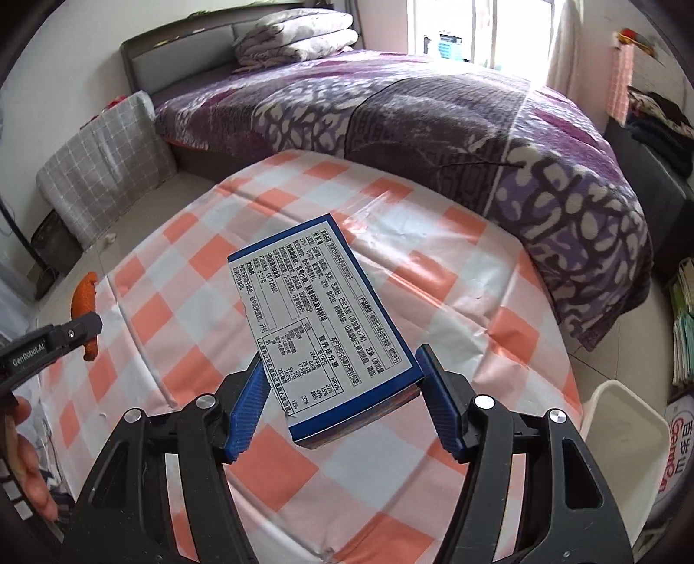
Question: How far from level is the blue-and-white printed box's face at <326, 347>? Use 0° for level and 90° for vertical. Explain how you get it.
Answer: Normal (right, down, forward): (-0.09, -0.51, -0.85)
Up: (-0.08, -0.58, -0.81)
Result: 5°

